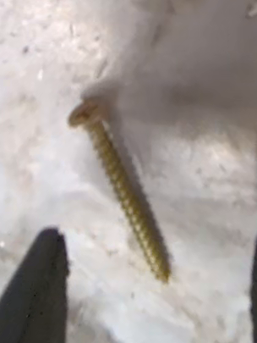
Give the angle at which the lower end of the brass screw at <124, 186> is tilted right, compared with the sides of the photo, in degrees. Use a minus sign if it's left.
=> 26
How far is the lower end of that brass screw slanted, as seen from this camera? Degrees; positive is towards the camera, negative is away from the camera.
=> -32
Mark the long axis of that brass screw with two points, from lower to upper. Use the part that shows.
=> <169, 279> and <82, 100>
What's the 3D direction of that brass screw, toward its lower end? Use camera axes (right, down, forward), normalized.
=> (0.42, 0.75, 0.51)
